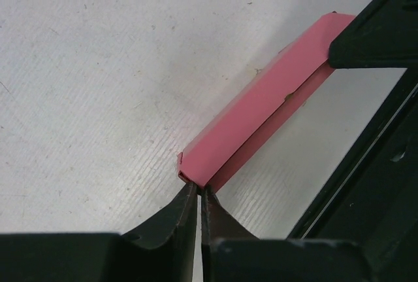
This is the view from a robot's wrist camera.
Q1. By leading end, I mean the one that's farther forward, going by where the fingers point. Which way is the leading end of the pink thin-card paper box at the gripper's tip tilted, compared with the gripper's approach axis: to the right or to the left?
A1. right

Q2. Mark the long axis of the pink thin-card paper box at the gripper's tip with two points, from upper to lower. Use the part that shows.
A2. x=349, y=12 and x=188, y=185

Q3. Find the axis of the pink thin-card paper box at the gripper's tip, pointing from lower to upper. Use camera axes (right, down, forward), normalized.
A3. x=0.68, y=-0.73, z=-0.04

